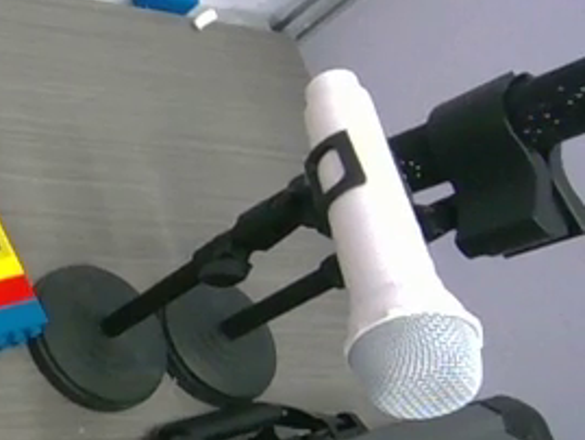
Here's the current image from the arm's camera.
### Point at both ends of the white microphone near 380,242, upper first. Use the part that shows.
325,71 and 436,416

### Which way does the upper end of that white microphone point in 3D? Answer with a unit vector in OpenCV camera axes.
(-0.17, -0.66, 0.73)

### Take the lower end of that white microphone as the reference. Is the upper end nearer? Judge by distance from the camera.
no

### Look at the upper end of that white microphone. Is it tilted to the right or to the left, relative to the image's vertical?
left

